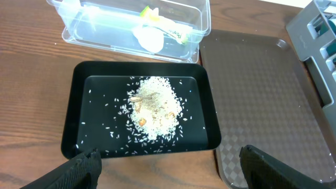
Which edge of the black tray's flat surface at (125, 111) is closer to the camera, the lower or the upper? lower
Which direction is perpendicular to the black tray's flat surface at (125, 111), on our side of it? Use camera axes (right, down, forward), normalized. x=0.17, y=-0.44, z=-0.88
